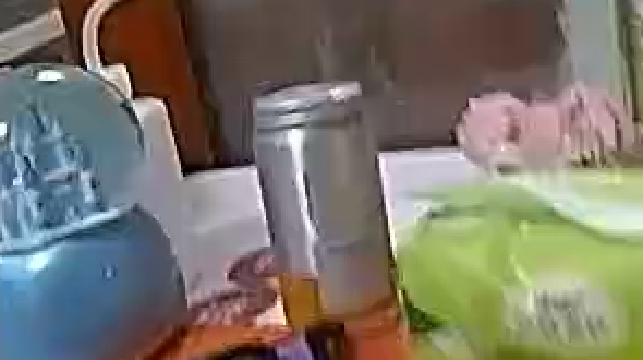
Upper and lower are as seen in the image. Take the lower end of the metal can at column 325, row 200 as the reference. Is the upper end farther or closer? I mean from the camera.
closer
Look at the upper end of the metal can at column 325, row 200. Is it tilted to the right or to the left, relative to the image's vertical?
to the left
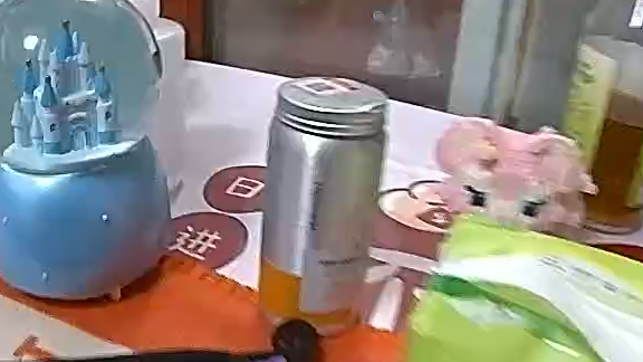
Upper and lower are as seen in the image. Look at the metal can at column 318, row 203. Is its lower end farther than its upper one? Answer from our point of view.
yep
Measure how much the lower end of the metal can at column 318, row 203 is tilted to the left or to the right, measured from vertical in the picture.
7 degrees to the left
